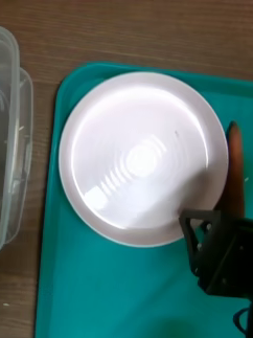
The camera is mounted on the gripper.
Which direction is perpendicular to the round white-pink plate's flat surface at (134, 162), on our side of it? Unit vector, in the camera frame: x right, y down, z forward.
x=0.23, y=-0.02, z=-0.97
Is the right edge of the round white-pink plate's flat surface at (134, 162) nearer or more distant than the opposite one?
more distant
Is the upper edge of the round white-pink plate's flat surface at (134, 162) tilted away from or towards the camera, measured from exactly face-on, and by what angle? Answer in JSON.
{"direction": "away", "degrees": 2}
